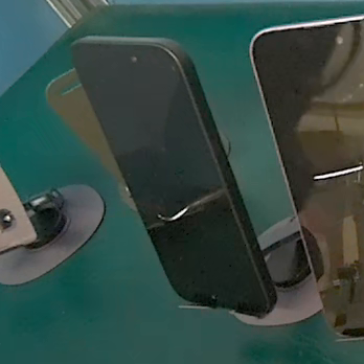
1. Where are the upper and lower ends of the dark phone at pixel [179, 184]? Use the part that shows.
[116, 29] and [238, 326]
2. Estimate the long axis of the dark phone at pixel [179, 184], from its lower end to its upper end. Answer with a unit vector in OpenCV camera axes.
(-0.32, -0.89, -0.34)
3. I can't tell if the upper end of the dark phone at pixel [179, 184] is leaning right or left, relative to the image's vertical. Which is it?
Left
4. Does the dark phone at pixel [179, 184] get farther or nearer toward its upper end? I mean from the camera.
Nearer
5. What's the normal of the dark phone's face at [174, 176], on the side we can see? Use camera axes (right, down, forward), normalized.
(-0.67, 0.46, -0.58)
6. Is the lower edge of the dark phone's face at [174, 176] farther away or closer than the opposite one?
Farther away
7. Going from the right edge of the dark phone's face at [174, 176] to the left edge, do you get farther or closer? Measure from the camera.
Farther
